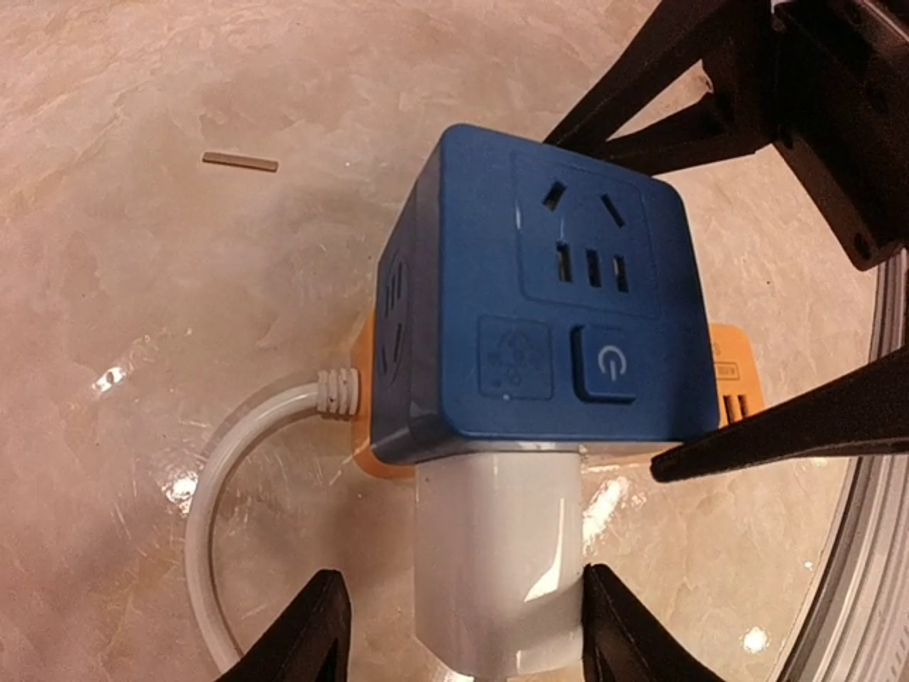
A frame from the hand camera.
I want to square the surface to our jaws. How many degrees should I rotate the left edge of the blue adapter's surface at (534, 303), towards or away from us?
turn it 18 degrees away from us
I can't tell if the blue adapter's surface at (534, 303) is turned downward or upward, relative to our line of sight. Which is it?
upward
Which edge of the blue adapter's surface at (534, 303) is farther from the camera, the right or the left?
the right edge
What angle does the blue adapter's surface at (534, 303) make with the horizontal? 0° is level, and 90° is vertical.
4 degrees
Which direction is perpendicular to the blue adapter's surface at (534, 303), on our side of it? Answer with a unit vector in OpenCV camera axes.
[0.30, -0.28, -0.91]
